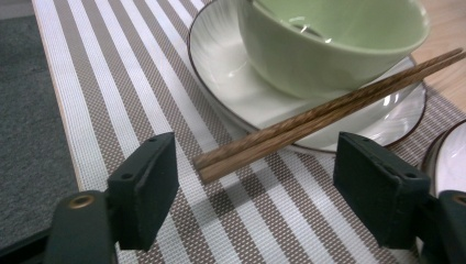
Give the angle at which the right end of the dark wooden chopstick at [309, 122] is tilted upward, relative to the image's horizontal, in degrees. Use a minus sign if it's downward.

24

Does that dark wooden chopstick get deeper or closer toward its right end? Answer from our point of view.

deeper

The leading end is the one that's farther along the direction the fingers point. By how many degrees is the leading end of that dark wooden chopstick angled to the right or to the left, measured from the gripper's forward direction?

61 degrees to the right

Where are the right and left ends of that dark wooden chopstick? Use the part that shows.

[464, 52] and [197, 172]

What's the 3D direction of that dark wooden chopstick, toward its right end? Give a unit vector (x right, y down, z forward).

[0.86, -0.35, 0.38]

